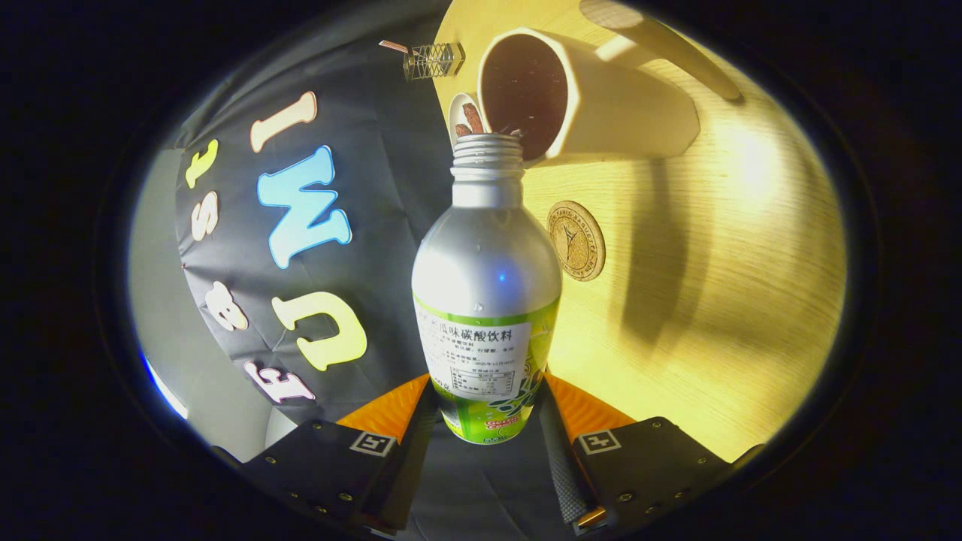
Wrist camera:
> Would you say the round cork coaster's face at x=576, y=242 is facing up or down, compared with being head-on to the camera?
Down
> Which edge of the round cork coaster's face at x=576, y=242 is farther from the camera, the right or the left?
The left edge
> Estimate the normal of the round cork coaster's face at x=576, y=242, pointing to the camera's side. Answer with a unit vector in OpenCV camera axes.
[-0.92, 0.31, -0.23]
